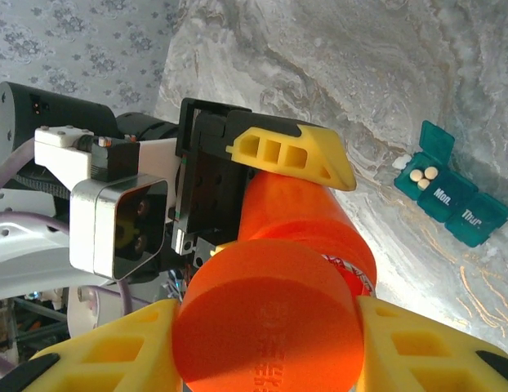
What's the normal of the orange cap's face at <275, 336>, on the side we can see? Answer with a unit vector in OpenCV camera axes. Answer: [-0.04, 0.27, -0.96]
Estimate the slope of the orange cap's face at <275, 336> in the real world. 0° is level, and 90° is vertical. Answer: 46°
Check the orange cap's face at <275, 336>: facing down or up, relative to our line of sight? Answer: down
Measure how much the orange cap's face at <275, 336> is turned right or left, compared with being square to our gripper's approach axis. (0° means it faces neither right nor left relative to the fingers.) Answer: left by 1°
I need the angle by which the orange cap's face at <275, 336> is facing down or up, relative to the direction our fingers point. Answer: up by 10°
